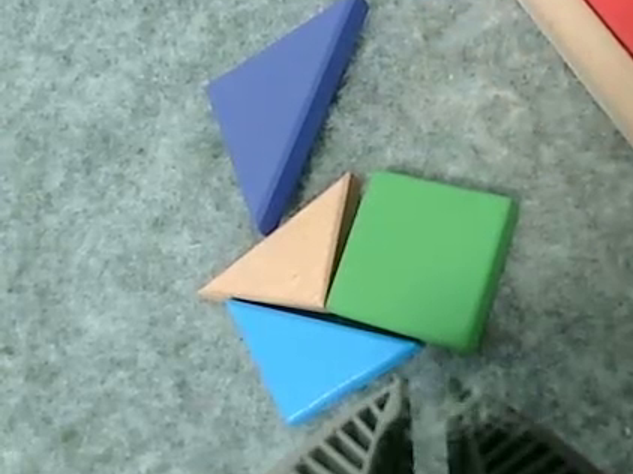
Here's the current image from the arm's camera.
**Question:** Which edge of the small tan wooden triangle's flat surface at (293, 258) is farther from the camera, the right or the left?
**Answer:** left

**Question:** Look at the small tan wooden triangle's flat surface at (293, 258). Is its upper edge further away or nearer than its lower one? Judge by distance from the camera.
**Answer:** further away

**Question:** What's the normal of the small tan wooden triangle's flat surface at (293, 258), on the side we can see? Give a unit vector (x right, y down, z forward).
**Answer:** [-0.50, -0.35, -0.79]

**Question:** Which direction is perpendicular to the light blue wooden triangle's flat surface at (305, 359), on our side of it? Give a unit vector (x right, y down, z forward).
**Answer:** [-0.46, -0.32, -0.83]

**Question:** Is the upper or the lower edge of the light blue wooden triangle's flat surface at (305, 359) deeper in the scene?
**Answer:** upper

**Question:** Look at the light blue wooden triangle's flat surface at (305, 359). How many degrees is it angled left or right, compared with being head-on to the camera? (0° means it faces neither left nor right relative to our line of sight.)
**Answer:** 29° left

